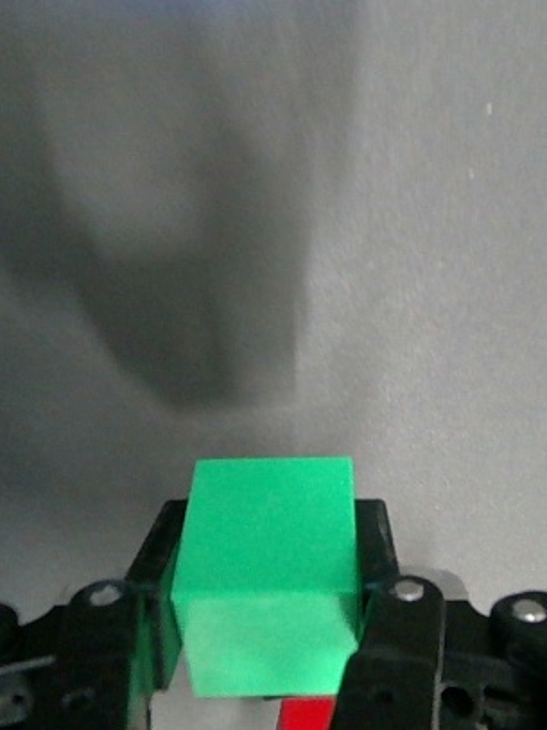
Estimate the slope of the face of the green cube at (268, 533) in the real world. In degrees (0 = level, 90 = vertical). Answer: 89 degrees.
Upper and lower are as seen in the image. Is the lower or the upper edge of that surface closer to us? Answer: Lower.
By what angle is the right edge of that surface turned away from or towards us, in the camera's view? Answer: Towards by 2 degrees.
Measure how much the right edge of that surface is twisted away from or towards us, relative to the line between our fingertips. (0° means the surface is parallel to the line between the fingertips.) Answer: Away by 2 degrees.
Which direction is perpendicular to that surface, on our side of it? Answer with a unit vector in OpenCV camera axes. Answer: x=-0.02, y=-0.83, z=-0.56
